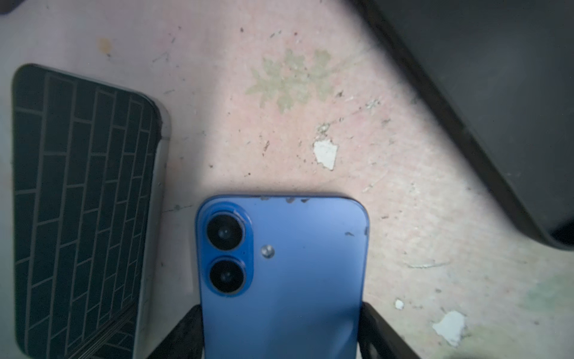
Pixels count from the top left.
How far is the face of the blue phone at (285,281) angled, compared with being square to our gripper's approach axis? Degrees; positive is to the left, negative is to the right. 0
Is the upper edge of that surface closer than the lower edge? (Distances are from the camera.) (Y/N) Y
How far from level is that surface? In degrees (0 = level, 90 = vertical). 8 degrees
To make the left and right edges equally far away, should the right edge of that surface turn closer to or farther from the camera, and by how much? Turn it closer to the camera by 3 degrees
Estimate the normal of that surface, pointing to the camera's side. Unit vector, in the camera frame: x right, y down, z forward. (0.06, 0.13, -0.99)
